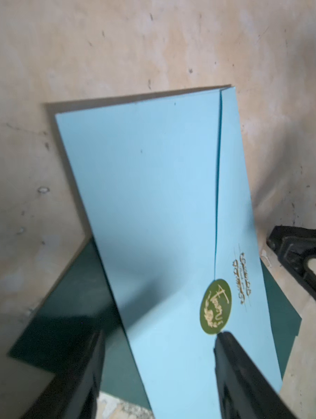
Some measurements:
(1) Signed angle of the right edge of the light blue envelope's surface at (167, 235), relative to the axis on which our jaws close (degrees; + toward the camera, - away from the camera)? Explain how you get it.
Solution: Normal (right, down, forward): (0.60, 0.06, -0.80)
Line between the fingertips: (1.00, 0.00, -0.03)
Result: -38
